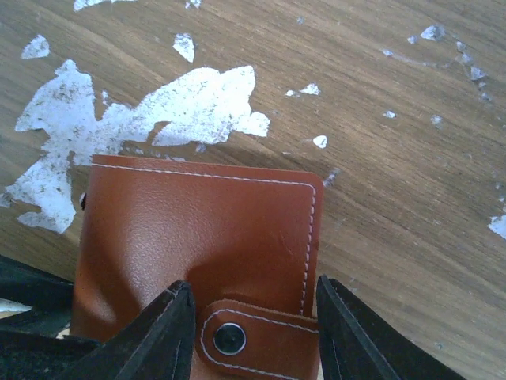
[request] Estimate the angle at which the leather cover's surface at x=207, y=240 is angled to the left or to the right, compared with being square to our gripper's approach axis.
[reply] 1 degree left.
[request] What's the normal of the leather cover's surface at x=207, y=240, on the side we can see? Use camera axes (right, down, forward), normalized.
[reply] x=-0.02, y=0.00, z=-1.00
